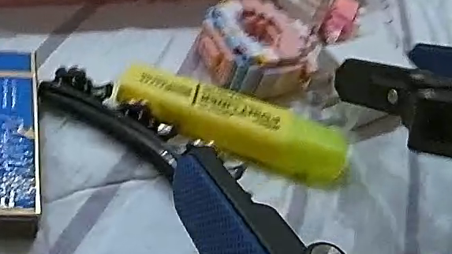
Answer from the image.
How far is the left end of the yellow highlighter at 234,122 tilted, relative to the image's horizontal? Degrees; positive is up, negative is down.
23
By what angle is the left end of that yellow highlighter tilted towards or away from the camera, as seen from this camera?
7 degrees towards the camera
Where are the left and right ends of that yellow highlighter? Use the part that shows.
120,75 and 345,168
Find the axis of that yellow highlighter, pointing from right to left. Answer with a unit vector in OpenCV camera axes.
(-0.92, -0.39, -0.10)
